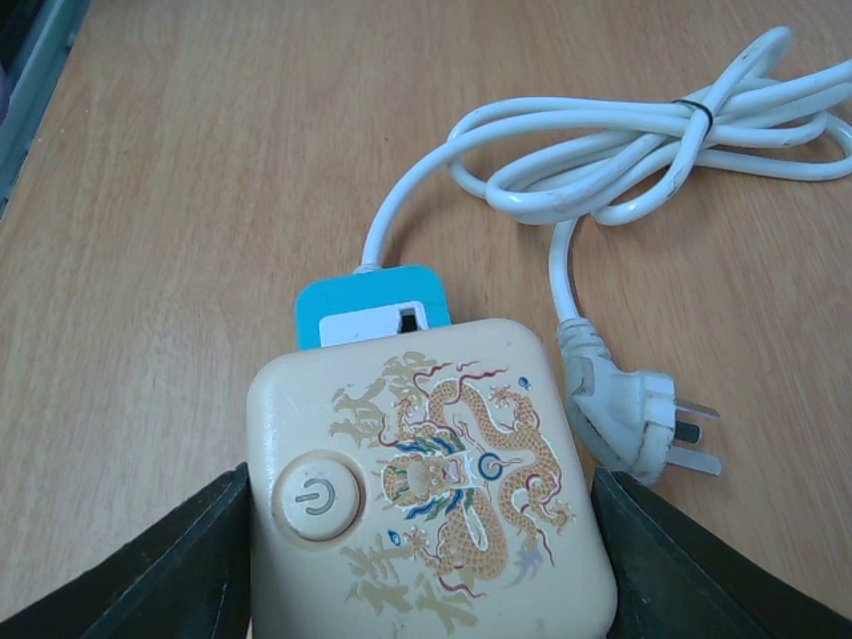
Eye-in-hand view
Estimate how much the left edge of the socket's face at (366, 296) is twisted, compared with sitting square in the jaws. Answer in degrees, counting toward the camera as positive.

-5

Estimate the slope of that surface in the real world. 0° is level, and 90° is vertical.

4 degrees.

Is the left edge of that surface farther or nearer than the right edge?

Farther.

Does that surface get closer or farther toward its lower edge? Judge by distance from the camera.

Closer.

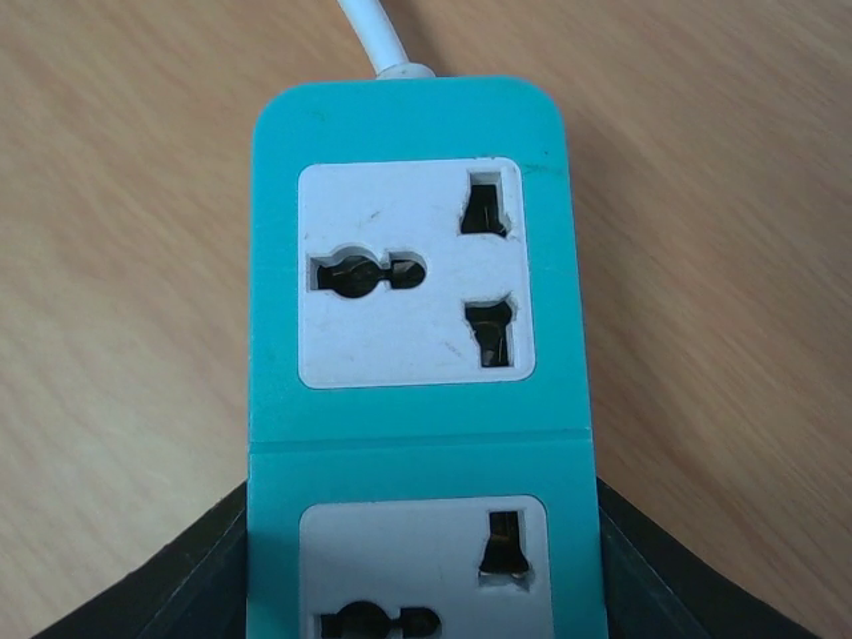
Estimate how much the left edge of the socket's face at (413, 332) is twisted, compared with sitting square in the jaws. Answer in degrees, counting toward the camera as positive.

0

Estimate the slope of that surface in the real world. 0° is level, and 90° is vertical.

6 degrees.

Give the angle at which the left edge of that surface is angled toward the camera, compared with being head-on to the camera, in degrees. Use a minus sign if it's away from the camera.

-2

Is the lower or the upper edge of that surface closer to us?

Lower.

